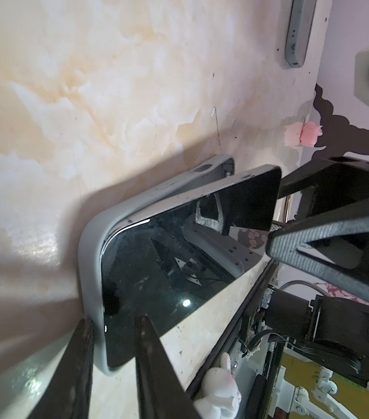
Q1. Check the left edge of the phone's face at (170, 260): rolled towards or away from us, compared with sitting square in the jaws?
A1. Towards.

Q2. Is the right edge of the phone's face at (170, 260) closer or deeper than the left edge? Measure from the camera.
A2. Deeper.

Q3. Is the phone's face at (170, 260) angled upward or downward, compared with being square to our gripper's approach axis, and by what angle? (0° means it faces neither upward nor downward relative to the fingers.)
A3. Up by 10°.

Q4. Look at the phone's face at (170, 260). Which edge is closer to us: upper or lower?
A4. Upper.

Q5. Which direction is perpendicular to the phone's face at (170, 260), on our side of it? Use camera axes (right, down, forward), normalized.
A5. (0.77, 0.26, -0.58)

